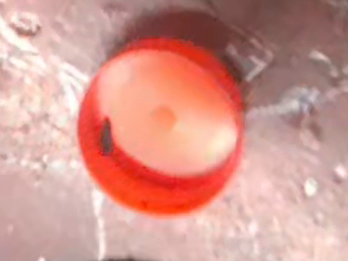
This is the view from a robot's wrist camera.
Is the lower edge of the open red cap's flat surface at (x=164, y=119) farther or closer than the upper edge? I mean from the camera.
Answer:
farther
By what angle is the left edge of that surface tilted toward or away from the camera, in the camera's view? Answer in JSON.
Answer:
{"direction": "away", "degrees": 14}
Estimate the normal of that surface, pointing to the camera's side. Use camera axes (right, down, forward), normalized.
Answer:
[-0.22, 0.39, -0.89]
